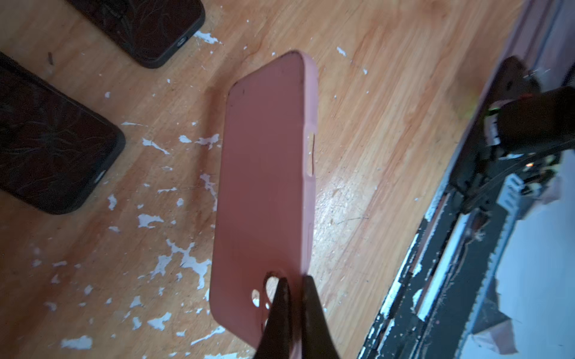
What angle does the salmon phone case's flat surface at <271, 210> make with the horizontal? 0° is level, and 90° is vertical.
55°.
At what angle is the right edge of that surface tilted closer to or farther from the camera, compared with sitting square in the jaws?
42° closer.
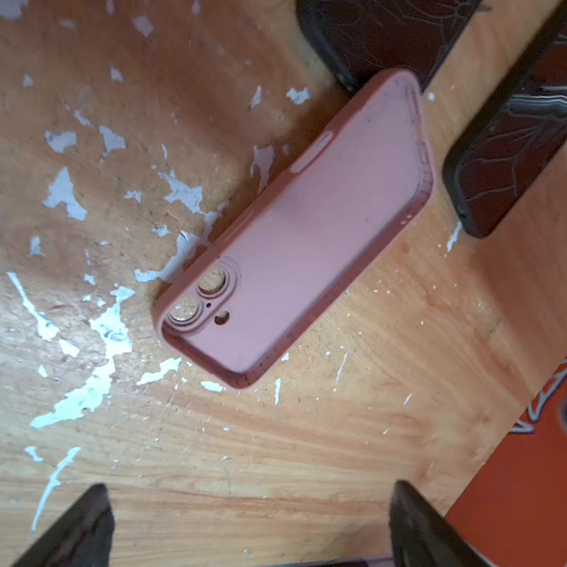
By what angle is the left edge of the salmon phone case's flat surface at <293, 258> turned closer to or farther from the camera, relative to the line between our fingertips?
26° closer.
